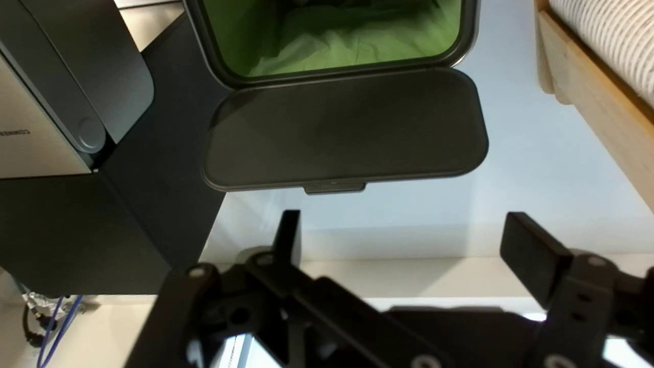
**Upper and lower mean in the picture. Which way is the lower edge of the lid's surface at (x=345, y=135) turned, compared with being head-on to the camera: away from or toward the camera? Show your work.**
Normal (right, down, forward): [-0.18, -0.51, -0.84]
Result: toward

